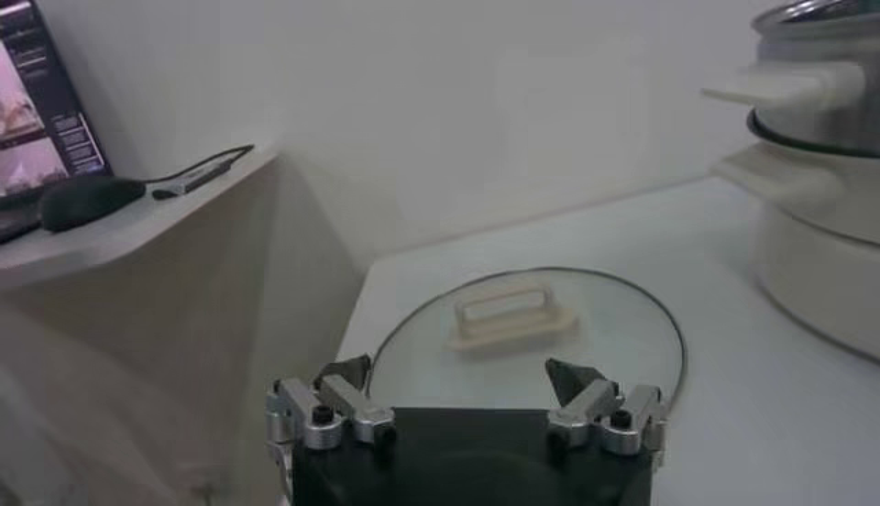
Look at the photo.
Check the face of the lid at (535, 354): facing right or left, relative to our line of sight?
left

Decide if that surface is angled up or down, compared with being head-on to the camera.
up

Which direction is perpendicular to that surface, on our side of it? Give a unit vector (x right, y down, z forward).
[-0.27, -0.86, -0.44]

